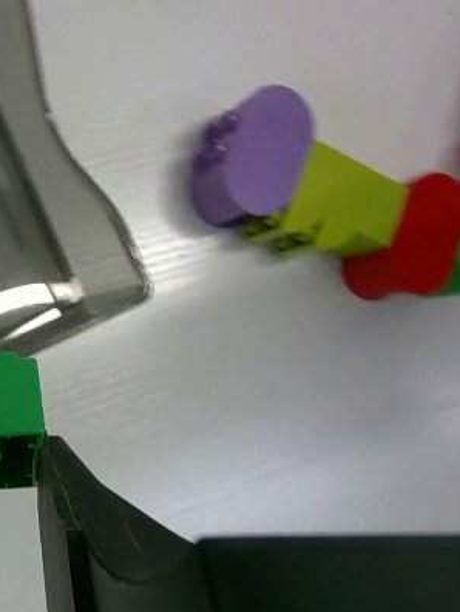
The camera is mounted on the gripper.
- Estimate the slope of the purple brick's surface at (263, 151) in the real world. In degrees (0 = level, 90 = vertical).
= 1 degree
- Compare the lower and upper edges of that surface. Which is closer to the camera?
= the lower edge
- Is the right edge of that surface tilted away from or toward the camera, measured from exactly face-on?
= away from the camera
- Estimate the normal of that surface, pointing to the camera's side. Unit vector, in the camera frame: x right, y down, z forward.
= [0.51, -0.08, -0.86]
